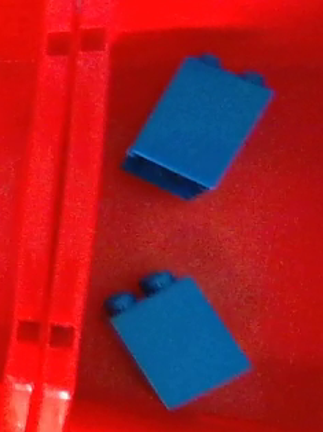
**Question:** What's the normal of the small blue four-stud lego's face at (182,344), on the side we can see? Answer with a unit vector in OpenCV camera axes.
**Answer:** [0.20, -0.13, -0.97]

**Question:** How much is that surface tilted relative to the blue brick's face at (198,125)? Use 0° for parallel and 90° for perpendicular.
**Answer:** 1°

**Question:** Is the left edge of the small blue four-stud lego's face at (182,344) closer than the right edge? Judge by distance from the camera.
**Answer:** yep

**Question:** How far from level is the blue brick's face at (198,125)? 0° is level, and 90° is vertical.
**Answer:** 2°

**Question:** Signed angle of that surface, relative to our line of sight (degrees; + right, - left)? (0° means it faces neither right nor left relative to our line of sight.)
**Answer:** 14

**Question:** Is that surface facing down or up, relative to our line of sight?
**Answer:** up

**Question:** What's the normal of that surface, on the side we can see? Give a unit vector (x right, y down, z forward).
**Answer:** [0.20, -0.12, -0.97]

